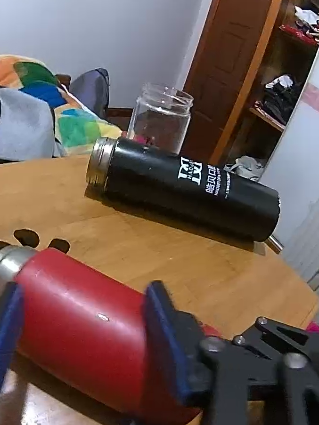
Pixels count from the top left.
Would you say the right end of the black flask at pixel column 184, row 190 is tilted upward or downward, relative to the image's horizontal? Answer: Down
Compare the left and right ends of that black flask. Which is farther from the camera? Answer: Right
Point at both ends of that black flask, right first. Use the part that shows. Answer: column 276, row 225 and column 89, row 160
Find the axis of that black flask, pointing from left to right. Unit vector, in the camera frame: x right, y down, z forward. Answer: (0.94, 0.31, 0.15)
